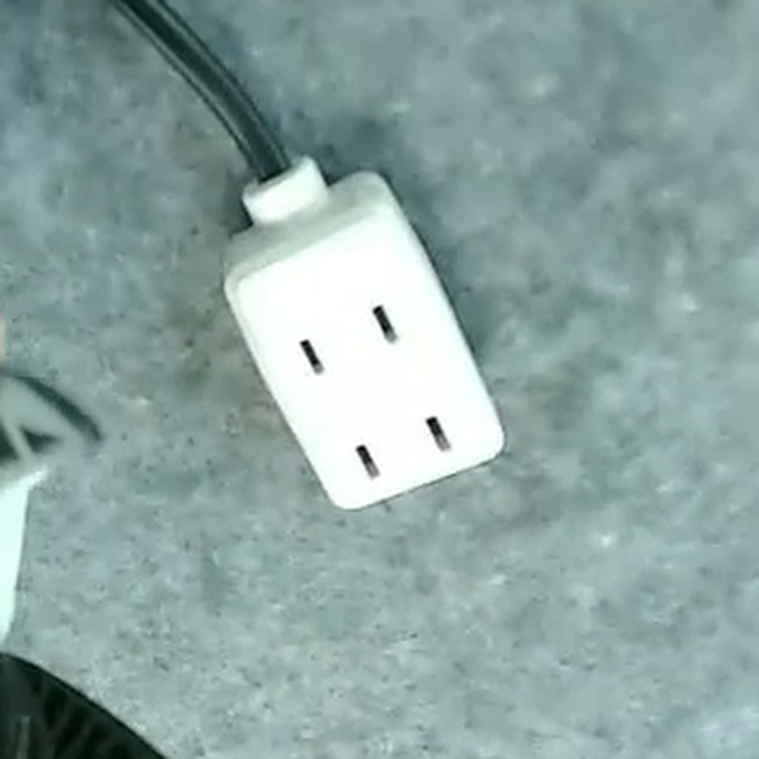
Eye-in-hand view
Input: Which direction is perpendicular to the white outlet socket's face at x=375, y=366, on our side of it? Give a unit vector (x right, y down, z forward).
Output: [0.16, 0.40, -0.90]
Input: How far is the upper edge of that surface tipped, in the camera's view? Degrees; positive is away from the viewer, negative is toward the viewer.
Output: -23
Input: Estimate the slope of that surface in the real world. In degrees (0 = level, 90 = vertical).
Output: 6 degrees
